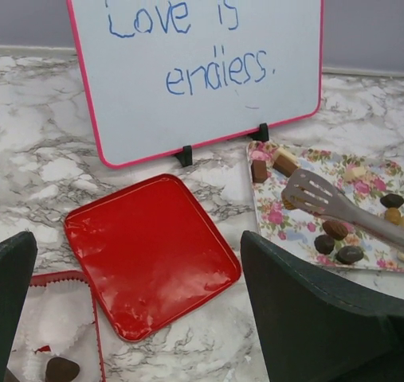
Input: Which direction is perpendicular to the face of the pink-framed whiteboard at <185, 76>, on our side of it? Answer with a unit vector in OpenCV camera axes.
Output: [0.53, 0.27, -0.81]
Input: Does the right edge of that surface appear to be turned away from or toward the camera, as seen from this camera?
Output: away from the camera
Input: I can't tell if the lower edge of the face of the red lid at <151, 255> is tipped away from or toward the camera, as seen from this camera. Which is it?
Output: toward the camera
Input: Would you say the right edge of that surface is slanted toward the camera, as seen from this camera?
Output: no
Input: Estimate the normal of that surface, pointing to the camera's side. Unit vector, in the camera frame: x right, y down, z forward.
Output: [0.29, -0.52, -0.80]
